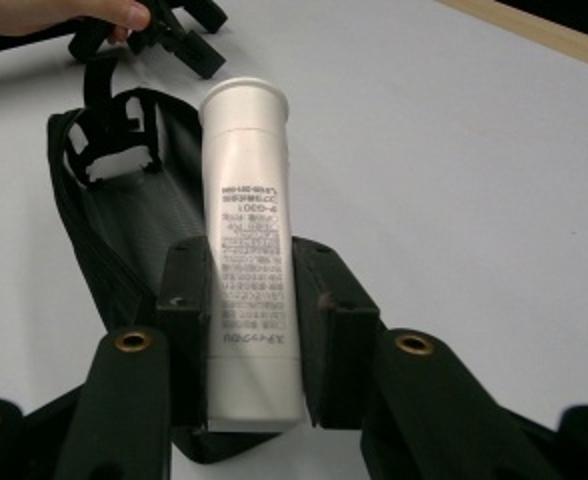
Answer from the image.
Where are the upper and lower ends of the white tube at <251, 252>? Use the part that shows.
<241, 78> and <261, 431>

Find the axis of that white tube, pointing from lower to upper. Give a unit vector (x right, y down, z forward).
x=-0.09, y=-0.89, z=0.44

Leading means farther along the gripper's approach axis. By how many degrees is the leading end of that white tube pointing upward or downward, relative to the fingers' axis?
45° upward

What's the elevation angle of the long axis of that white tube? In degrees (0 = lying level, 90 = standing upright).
15°

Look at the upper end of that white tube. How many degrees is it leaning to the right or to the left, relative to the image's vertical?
3° to the left

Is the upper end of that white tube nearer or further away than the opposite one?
Further away

